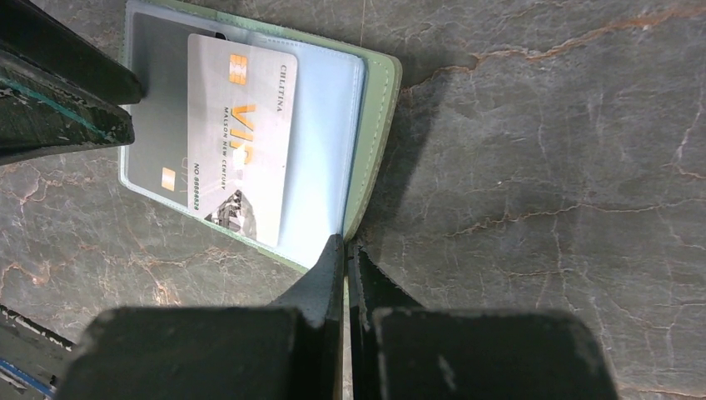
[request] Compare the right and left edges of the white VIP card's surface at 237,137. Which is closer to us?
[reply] right
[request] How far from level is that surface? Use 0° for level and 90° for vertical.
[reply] 2 degrees
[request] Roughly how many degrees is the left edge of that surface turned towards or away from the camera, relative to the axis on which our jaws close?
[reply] 24 degrees away
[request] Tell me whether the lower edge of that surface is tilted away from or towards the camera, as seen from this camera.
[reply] away
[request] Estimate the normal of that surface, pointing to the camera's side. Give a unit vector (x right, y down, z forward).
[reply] (-0.40, 0.25, -0.88)
